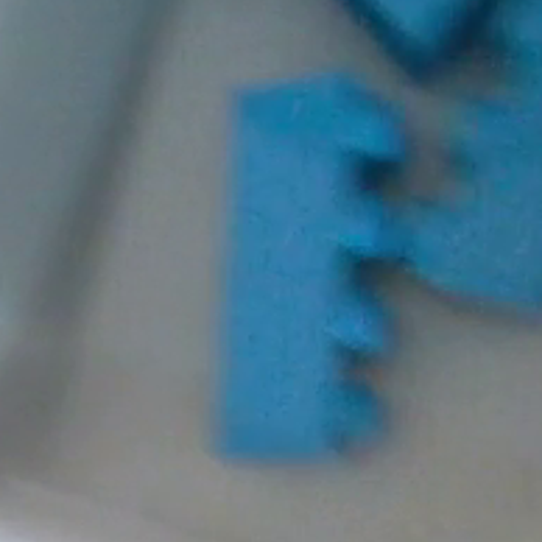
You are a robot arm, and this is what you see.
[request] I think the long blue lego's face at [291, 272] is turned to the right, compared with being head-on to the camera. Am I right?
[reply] No
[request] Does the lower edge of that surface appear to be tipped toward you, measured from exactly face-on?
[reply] Yes
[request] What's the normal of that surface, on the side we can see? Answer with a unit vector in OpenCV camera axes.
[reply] [-0.23, -0.16, -0.96]
